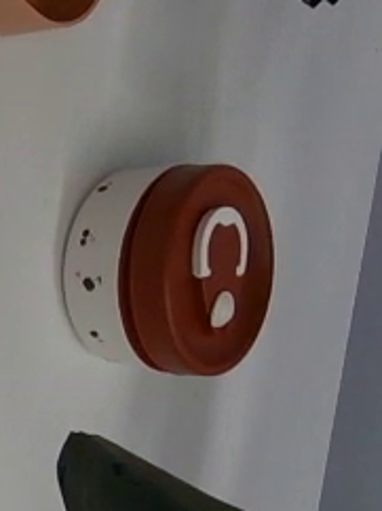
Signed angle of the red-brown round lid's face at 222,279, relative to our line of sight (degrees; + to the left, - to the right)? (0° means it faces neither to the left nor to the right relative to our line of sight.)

-59

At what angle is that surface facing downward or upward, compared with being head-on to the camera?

Downward by 2°.

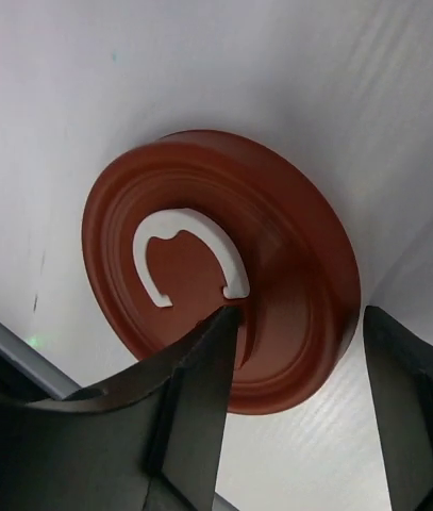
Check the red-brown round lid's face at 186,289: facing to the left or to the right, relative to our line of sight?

To the left.

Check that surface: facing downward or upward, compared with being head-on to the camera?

Downward.

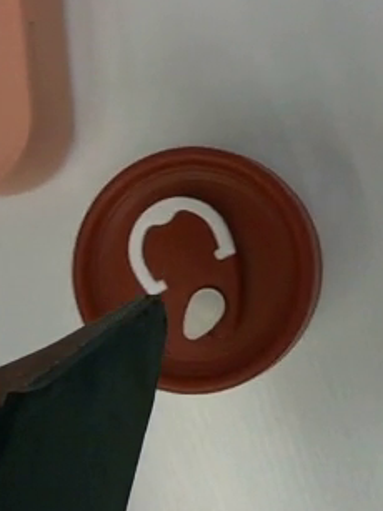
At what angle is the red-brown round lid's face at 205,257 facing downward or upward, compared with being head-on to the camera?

Downward by 1°.

